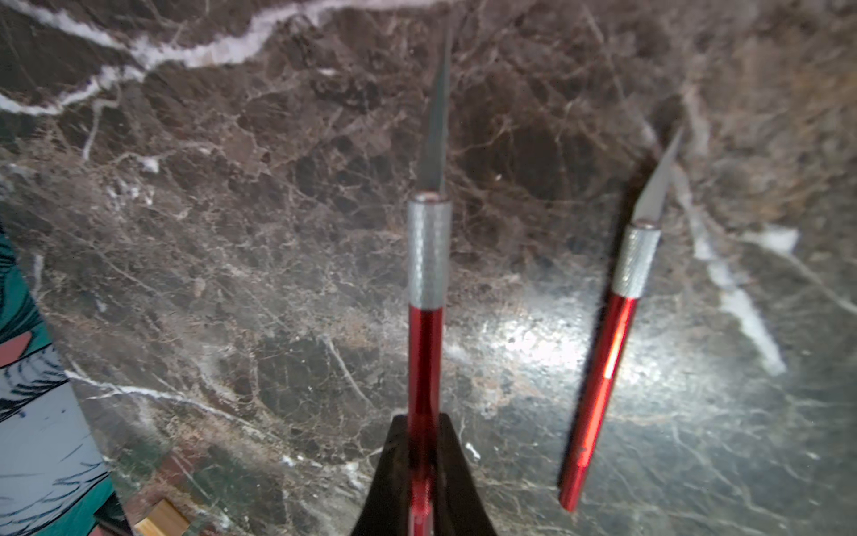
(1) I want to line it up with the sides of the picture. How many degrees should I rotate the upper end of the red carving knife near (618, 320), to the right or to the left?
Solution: turn it 16 degrees to the left
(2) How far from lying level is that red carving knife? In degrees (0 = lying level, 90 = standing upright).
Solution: 1 degree
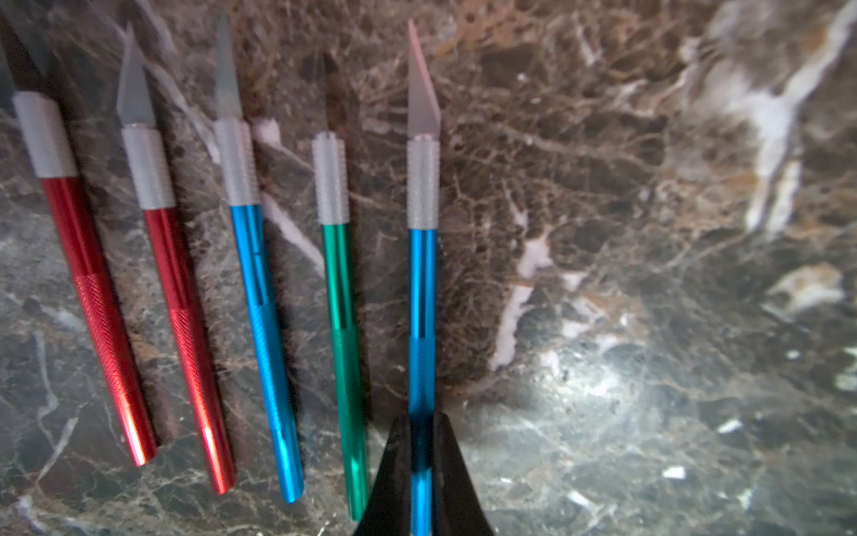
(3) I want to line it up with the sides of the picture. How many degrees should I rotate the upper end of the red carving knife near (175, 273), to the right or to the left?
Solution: turn it 13 degrees to the right
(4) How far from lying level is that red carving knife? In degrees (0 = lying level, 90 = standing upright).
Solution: 0 degrees
